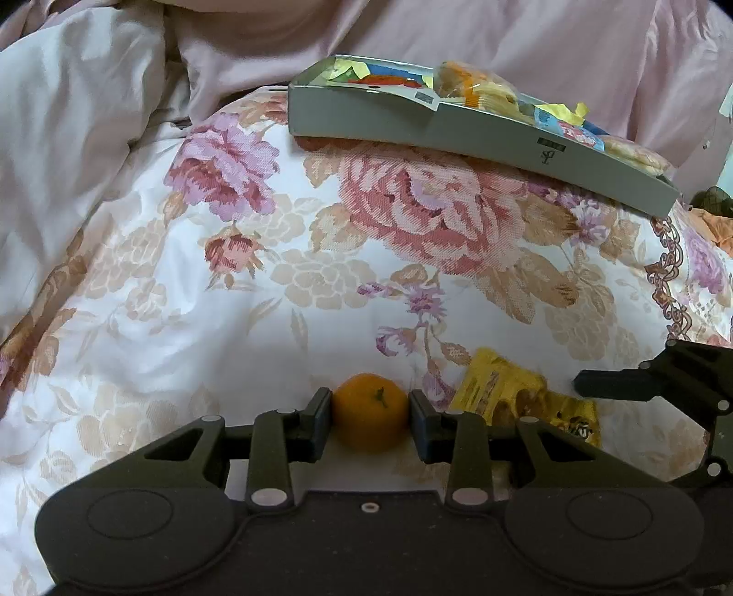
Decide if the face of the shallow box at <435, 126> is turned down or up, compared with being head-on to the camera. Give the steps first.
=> Normal (right, down, forward): [-0.05, 0.79, -0.61]
Result: down
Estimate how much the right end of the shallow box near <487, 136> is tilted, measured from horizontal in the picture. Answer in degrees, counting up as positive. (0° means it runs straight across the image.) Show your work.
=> Ends: right <674, 209>; left <286, 109>
Result: -14
